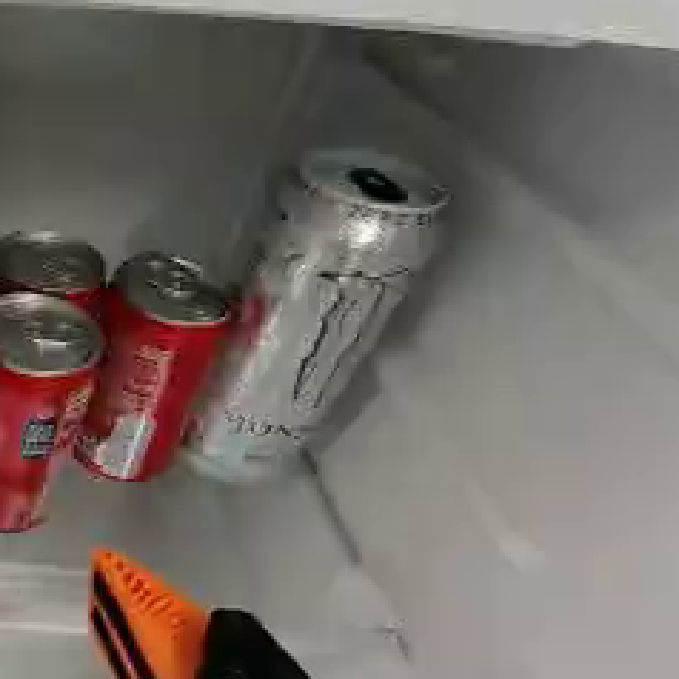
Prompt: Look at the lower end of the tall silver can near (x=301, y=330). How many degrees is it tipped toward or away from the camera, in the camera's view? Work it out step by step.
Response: Ends: lower (x=227, y=482); upper (x=386, y=153)
Axis, upper to lower (right, down, forward): x=-0.35, y=0.82, z=0.45
Result: 28° away

